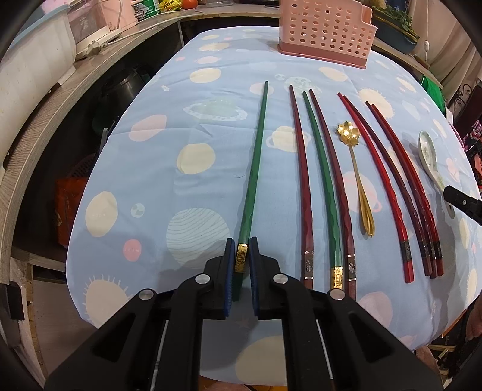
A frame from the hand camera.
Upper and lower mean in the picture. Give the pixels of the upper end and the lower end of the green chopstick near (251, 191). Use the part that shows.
(266, 80) and (233, 300)
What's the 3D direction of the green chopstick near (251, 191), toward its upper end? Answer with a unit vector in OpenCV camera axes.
x=0.16, y=-0.90, z=0.41
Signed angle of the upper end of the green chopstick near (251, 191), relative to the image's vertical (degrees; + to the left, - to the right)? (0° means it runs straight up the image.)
-8
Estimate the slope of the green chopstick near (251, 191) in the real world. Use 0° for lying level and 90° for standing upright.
0 degrees.
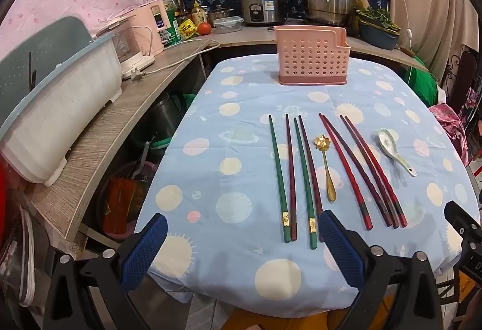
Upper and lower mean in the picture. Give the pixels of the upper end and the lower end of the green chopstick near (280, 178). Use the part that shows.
(269, 115) and (288, 242)
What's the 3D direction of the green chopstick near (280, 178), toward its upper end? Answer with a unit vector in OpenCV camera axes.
x=0.01, y=-0.78, z=0.63
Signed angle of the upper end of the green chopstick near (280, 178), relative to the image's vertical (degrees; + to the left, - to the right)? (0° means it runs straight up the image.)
8
